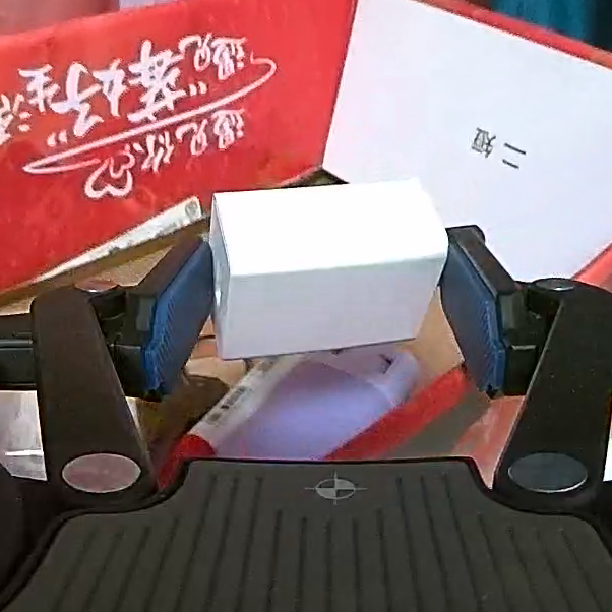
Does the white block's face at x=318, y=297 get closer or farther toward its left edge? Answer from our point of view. closer
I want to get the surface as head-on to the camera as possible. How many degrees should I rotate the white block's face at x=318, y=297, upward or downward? turn it up by 47°
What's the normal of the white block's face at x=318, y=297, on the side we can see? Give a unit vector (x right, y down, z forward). x=0.16, y=0.72, z=-0.67
